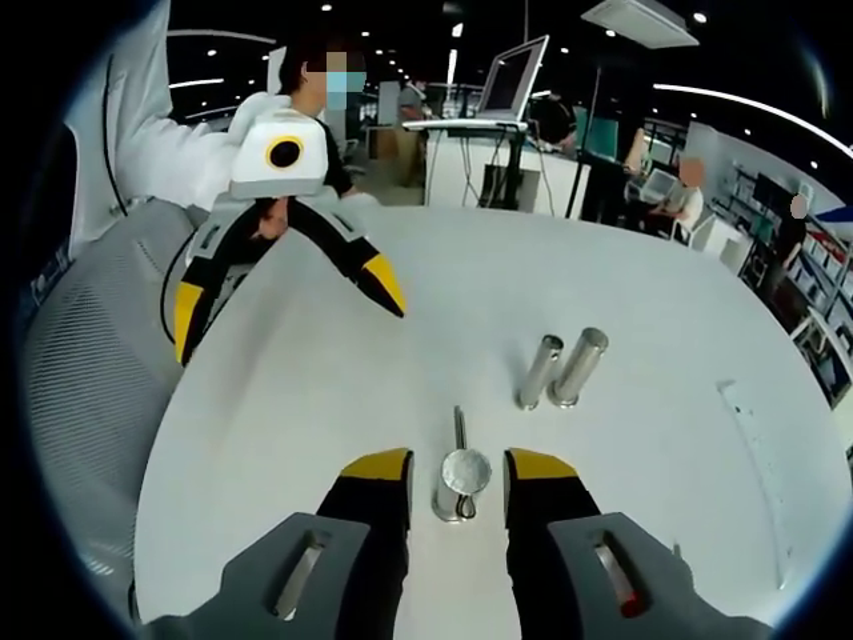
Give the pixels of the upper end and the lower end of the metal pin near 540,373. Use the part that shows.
556,336 and 522,408
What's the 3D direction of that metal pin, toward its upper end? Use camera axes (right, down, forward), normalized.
(0.02, -0.76, -0.65)
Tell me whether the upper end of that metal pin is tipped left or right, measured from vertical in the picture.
right
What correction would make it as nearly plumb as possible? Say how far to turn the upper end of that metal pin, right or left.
0 degrees
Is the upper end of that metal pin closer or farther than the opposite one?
closer
